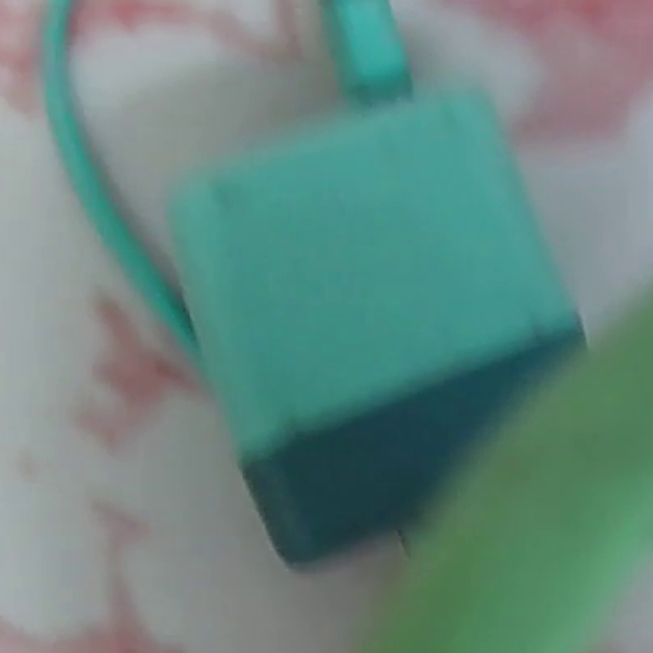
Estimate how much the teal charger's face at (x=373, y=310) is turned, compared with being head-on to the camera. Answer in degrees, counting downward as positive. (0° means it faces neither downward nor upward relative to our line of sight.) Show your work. Normal (right, down, forward): x=0.00, y=-0.22, z=-0.98
Result: -13
